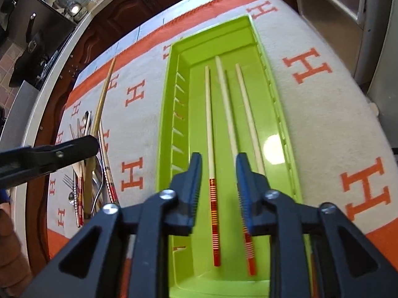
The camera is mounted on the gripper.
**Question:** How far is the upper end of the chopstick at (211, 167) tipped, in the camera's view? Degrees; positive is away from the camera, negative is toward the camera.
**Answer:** 21

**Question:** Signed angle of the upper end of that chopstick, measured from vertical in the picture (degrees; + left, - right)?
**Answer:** 3

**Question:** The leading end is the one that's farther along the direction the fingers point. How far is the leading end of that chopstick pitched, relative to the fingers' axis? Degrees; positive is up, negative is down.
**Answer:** 42

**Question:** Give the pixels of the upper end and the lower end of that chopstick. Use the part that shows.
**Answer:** (206, 66) and (218, 266)

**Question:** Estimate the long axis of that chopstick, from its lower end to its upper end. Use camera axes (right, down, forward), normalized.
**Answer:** (-0.02, -0.93, 0.36)

